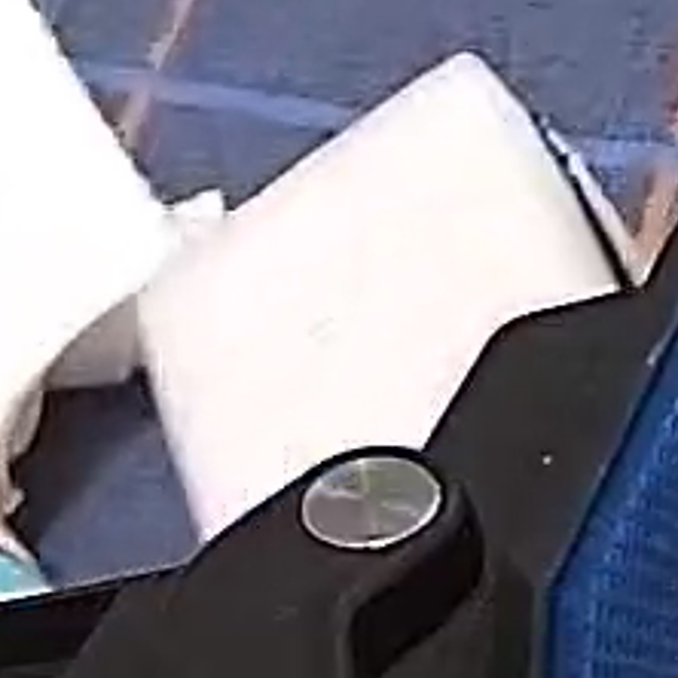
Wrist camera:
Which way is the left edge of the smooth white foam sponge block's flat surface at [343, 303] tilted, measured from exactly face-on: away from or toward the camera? Away from the camera
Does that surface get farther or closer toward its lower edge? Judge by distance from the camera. Closer
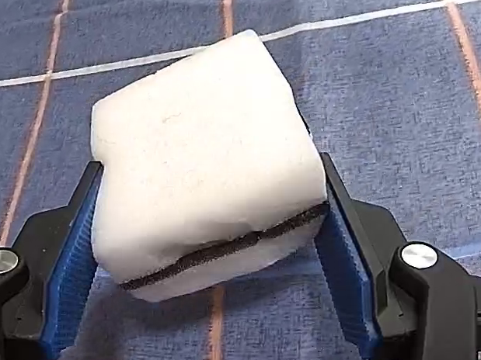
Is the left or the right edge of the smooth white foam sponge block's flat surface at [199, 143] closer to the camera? The right edge
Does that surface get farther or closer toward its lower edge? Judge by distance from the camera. Closer
